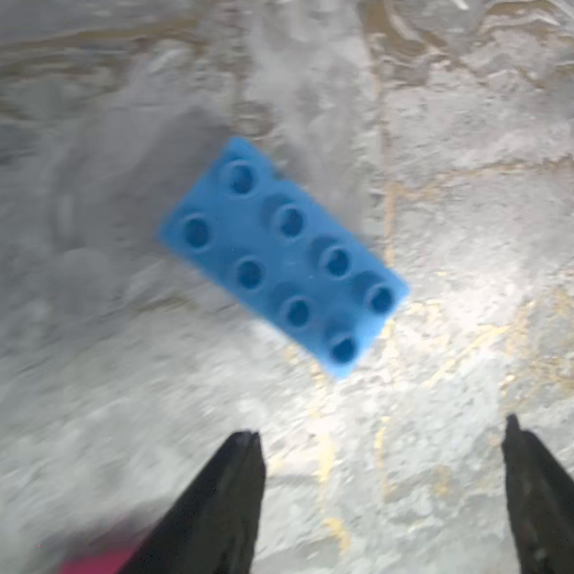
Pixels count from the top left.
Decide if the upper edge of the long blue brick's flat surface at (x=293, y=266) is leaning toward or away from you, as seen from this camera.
toward me

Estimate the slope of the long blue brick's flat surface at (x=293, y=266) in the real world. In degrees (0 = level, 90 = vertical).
1 deg

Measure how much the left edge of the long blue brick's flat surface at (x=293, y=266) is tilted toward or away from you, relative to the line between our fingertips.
toward me by 16 deg

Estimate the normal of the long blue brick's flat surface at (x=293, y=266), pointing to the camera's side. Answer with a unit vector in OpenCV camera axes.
x=0.08, y=0.27, z=-0.96

